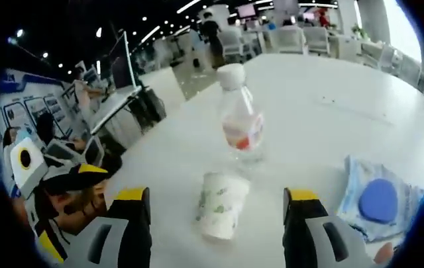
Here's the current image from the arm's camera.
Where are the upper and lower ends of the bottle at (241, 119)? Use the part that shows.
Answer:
(229, 64) and (251, 174)
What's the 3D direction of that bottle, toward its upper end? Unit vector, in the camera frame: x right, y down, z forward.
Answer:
x=-0.27, y=-0.83, z=-0.50
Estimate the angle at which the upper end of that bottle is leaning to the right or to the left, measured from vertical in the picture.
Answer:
11° to the left.
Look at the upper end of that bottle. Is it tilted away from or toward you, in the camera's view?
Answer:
Toward me.
